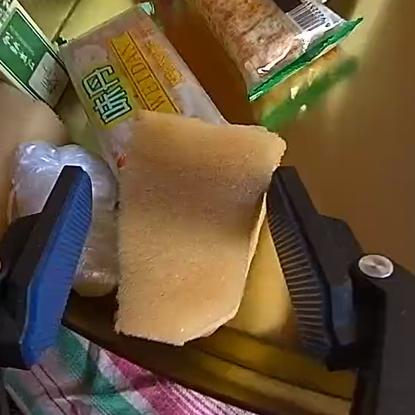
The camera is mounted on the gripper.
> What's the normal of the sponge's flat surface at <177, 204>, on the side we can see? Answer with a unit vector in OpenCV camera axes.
(-0.25, -0.08, -0.96)
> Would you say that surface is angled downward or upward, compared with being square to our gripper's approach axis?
up
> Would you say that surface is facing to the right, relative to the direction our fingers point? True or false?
false
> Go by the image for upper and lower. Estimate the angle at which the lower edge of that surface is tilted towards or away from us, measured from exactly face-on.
6 deg towards
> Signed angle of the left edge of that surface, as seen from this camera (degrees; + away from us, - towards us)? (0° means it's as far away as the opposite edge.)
18
